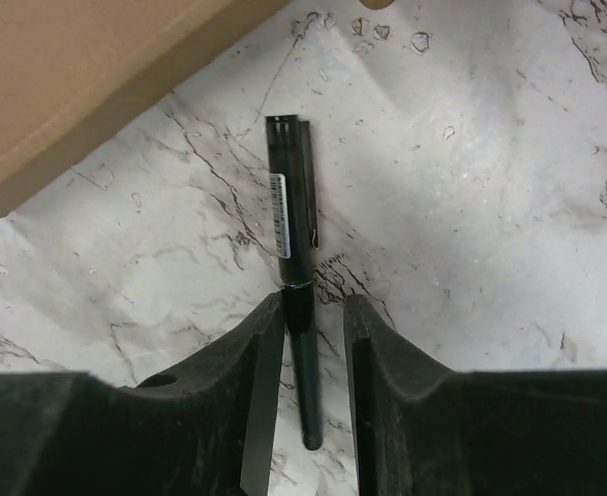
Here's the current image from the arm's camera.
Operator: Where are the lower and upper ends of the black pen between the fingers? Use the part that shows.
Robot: (312,450) and (286,116)
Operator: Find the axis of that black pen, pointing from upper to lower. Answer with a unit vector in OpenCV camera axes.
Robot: x=0.07, y=0.93, z=0.35
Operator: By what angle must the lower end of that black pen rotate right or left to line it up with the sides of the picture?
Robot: Turn it 4 deg left
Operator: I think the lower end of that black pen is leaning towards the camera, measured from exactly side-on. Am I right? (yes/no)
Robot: No
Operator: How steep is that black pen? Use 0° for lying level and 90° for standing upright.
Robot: 2 deg
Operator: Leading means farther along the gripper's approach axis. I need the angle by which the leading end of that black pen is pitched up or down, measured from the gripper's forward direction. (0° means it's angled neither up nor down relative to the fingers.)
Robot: 61 deg up
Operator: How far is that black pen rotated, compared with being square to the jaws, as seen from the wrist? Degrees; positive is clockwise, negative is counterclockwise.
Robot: -3
